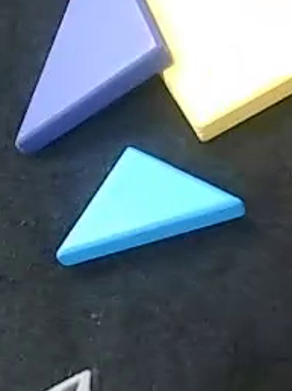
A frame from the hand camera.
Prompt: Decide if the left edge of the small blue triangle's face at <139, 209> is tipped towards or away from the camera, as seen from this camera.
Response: Away

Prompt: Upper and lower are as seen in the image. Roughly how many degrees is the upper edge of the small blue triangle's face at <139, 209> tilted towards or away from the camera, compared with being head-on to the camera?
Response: 23 degrees away

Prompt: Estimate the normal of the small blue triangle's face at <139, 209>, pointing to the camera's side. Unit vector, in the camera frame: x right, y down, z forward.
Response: x=-0.23, y=-0.40, z=-0.89

